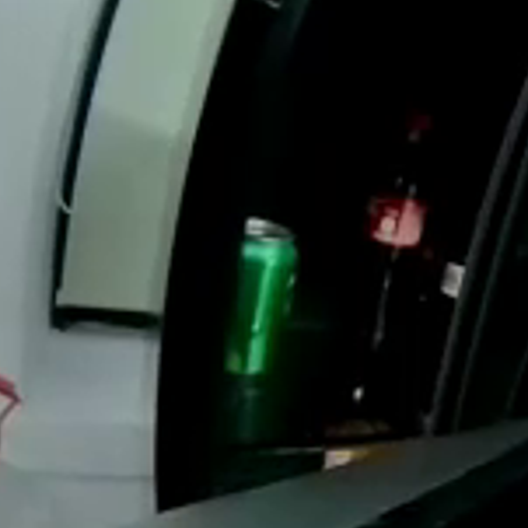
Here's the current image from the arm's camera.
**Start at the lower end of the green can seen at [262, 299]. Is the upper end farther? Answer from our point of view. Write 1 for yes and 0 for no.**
0

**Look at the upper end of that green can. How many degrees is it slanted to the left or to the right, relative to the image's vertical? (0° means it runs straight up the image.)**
right by 8°

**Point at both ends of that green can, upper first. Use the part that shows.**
[275, 221] and [254, 379]

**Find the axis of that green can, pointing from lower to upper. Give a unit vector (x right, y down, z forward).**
[0.14, -0.96, -0.24]

